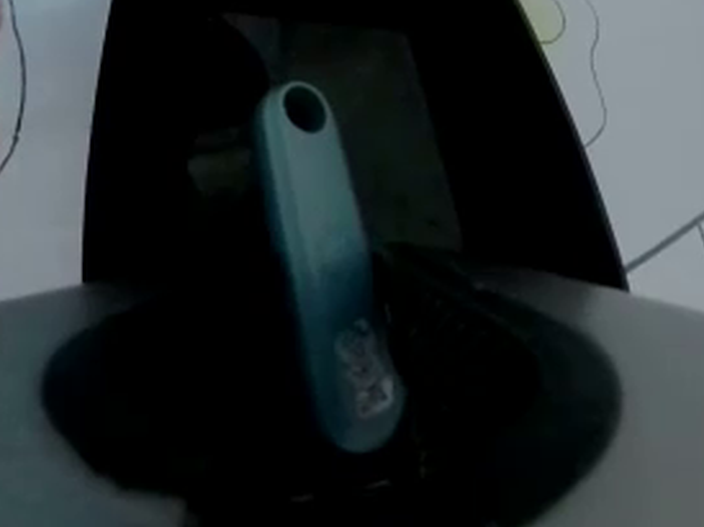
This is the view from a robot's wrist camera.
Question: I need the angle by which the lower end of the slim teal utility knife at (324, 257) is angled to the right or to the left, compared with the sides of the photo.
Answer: 10 deg to the right

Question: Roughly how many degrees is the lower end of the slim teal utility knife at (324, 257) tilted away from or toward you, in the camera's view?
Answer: 6 deg away from me

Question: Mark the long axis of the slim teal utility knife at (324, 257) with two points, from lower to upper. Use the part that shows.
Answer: (362, 454) and (294, 81)

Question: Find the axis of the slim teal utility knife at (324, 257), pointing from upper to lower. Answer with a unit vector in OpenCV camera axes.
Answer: (0.19, 0.98, 0.12)

